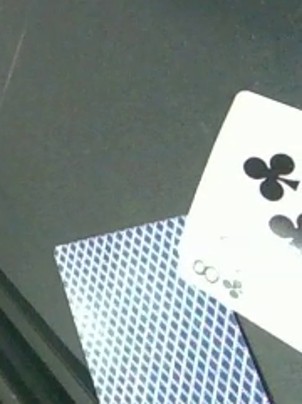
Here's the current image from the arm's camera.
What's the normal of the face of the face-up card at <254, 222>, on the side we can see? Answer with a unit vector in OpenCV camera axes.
[-0.59, 0.01, -0.81]
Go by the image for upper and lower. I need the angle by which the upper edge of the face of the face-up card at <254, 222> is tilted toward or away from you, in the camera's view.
2° toward me
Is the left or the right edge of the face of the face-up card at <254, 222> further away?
The left edge
